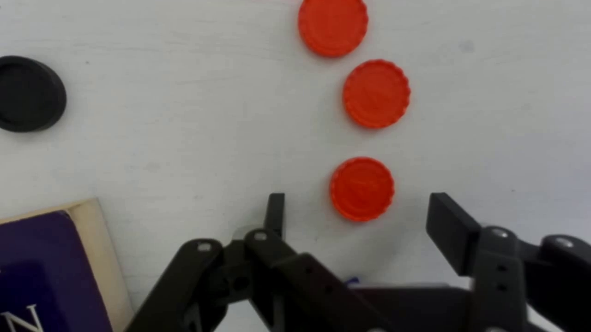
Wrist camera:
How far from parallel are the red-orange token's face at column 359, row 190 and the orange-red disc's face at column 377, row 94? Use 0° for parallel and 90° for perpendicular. 1 degree
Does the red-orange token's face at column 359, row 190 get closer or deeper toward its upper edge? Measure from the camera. closer
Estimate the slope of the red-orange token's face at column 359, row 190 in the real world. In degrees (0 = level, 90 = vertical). 3 degrees
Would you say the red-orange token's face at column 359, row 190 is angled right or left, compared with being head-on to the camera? right
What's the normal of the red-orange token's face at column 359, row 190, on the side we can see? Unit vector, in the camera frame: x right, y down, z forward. x=0.08, y=0.08, z=-0.99
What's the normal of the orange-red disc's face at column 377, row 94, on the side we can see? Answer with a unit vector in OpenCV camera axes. x=0.08, y=0.10, z=-0.99
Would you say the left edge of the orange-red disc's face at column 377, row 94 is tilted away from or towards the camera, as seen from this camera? towards the camera
